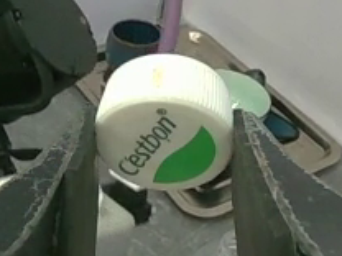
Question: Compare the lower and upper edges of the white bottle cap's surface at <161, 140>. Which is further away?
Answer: Lower.

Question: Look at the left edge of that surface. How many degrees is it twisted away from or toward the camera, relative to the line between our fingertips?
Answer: Away by 1 deg.

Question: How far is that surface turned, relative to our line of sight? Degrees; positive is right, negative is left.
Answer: -2

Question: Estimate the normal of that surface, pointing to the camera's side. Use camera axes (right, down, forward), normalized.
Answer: (-0.02, 0.70, -0.71)

